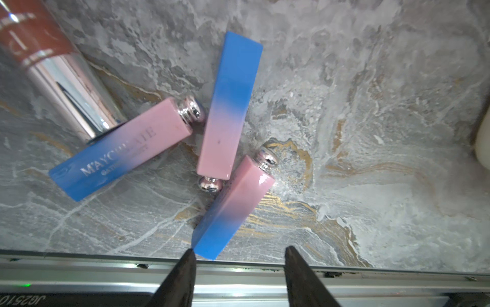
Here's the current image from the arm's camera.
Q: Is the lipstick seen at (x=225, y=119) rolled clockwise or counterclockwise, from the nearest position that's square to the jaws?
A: Clockwise
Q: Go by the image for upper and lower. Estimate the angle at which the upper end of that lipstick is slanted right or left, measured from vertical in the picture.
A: 13° right
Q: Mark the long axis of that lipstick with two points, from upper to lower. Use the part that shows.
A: (x=245, y=37) and (x=208, y=191)
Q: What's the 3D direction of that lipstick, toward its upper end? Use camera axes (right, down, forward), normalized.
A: (0.28, -0.93, -0.23)
